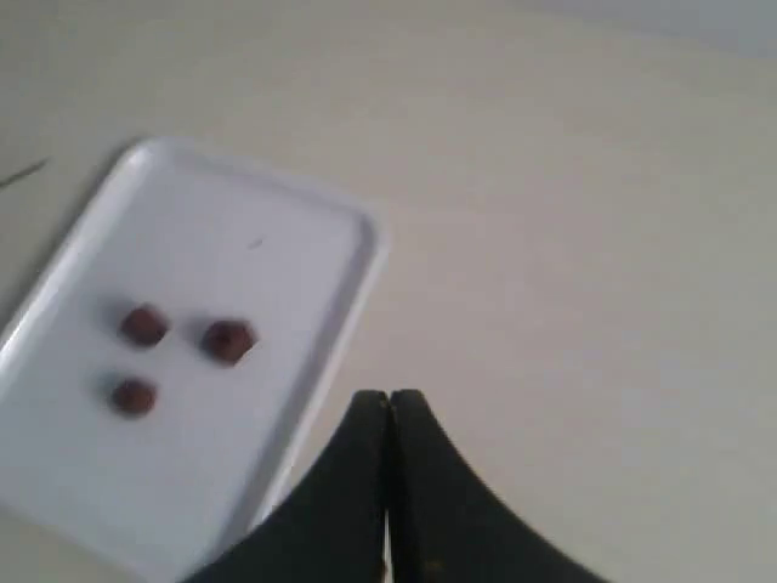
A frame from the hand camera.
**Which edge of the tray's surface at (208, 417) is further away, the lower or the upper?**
the upper edge

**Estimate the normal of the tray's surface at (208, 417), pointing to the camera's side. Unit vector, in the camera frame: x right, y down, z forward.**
[-0.03, -0.36, -0.93]

